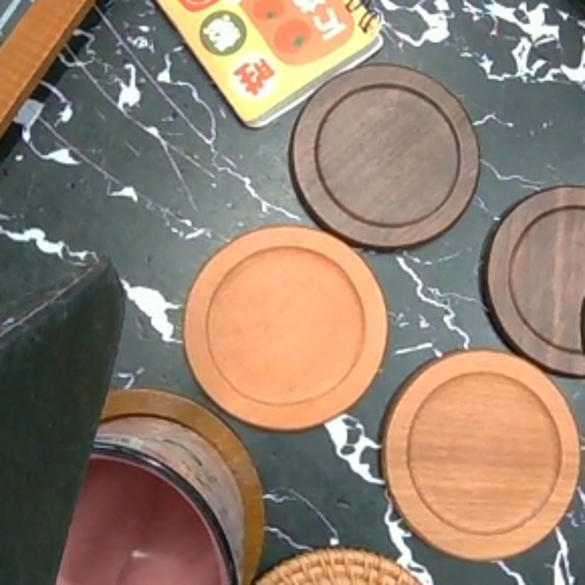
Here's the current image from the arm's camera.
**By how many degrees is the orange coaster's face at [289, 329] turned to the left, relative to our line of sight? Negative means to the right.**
-3

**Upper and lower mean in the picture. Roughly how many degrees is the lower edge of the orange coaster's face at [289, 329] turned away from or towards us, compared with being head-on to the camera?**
towards us by 3°

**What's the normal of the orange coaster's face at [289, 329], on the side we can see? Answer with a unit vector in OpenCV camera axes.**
[0.05, -0.10, -0.99]

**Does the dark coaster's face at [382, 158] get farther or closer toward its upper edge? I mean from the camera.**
farther

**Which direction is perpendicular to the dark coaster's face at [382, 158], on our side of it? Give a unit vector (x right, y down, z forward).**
[0.05, -0.10, -0.99]

